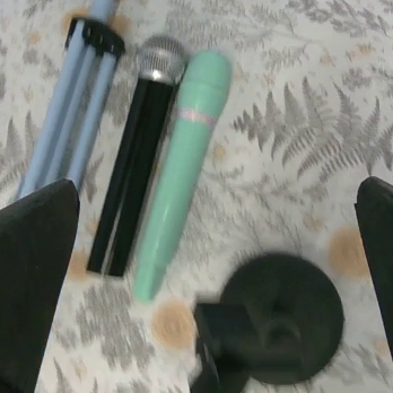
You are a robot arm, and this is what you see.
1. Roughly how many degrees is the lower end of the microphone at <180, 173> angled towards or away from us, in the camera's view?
2 degrees towards us
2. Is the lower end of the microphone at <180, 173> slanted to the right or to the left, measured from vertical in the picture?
To the left
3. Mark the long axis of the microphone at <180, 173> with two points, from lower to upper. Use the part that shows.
<143, 301> and <215, 51>
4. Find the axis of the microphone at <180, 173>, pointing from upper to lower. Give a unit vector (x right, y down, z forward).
x=-0.27, y=0.96, z=0.01
